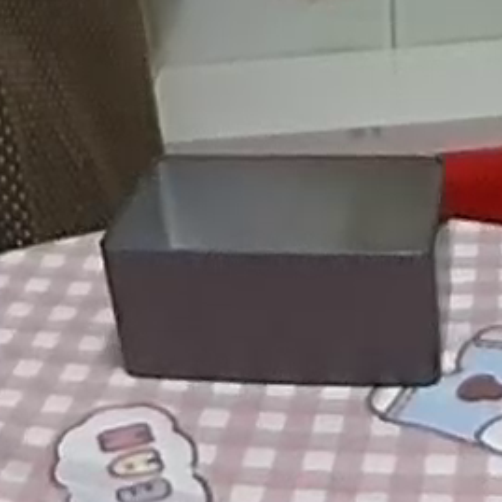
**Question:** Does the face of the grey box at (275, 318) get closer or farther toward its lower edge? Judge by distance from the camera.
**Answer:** farther

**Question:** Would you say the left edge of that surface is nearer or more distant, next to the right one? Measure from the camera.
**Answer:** more distant

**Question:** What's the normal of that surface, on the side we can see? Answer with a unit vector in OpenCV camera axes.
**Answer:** [-0.20, 0.49, -0.85]

